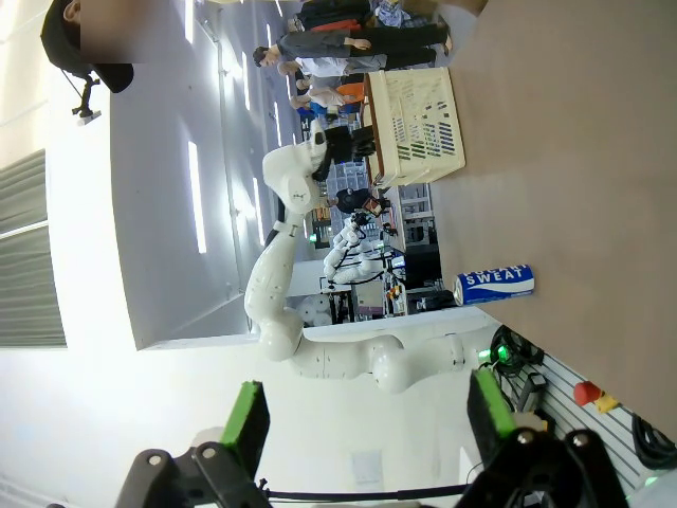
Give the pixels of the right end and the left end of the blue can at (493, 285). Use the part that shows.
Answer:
(533, 278) and (453, 293)
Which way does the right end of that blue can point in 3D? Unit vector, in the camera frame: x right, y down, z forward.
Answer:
[0.97, -0.17, -0.15]
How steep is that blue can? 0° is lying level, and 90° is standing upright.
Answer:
83 deg
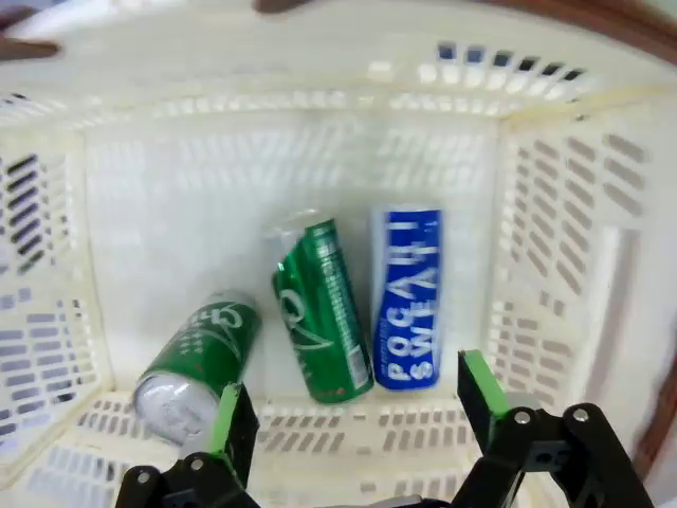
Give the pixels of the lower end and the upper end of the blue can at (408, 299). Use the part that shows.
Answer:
(405, 390) and (408, 208)
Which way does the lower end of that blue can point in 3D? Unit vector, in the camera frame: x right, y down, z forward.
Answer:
[0.03, 0.99, 0.16]
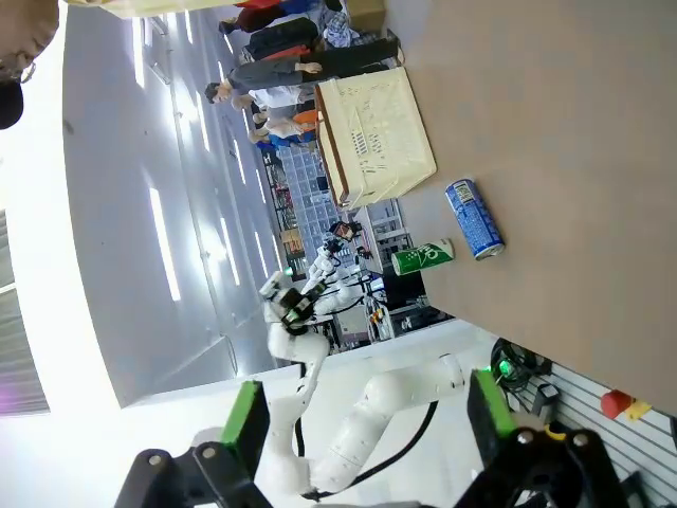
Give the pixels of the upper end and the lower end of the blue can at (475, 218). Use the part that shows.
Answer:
(457, 181) and (492, 256)
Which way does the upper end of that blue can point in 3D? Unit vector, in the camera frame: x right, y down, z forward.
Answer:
[-0.25, -0.87, 0.42]
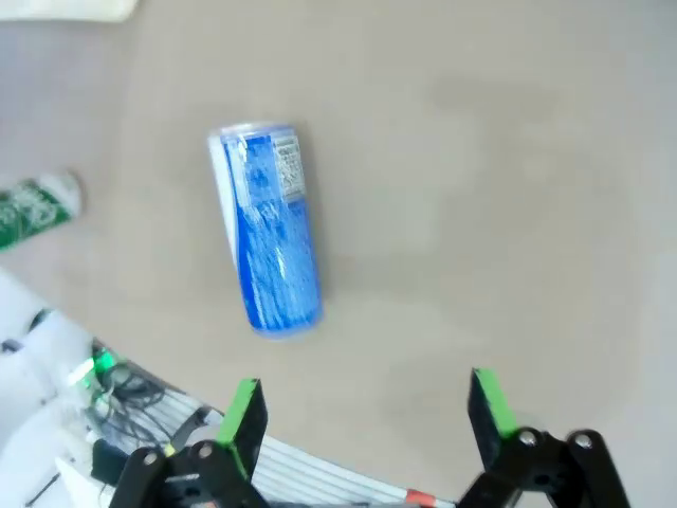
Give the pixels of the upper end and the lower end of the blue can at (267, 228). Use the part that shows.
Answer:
(245, 123) and (293, 331)
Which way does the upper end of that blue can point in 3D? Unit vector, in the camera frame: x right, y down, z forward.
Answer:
[-0.17, -0.94, -0.30]
